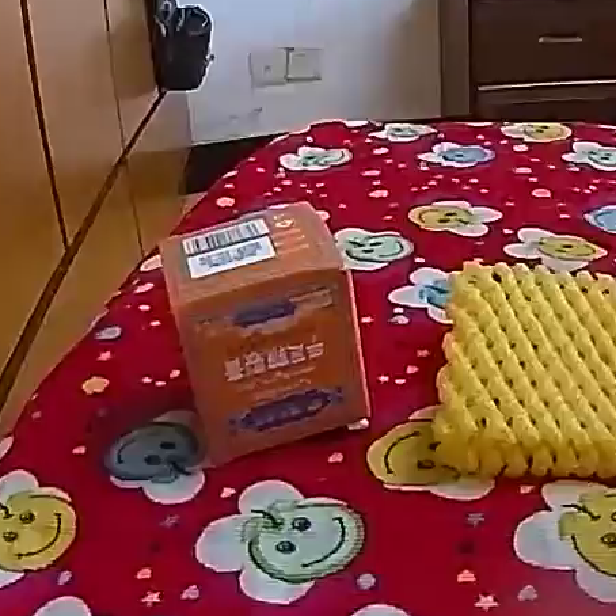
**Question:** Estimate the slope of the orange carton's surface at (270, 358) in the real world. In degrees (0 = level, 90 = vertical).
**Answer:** 90 deg

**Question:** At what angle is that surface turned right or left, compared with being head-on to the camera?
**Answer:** right by 13 deg

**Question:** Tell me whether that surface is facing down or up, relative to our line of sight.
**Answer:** down

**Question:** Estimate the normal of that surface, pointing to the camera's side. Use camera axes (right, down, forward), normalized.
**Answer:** (0.23, 0.42, -0.88)

